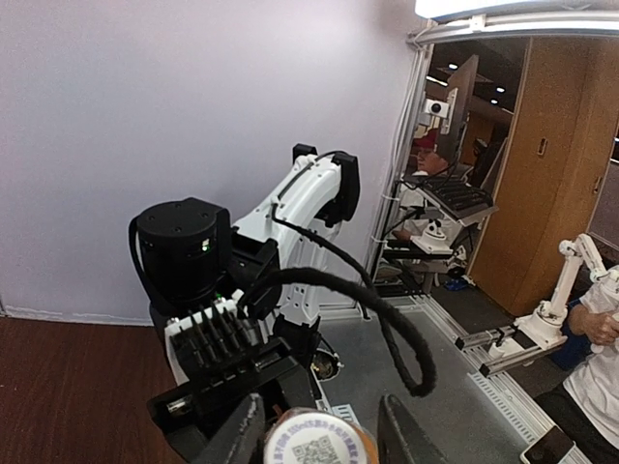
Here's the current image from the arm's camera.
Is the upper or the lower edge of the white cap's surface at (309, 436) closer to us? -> lower
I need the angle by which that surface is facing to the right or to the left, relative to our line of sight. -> left by 2°
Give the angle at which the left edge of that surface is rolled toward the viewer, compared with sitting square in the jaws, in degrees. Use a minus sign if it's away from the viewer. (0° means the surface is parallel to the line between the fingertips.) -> -1
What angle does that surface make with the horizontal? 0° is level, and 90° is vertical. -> 23°
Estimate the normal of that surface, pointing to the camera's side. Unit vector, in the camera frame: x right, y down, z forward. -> x=-0.04, y=-0.75, z=-0.66
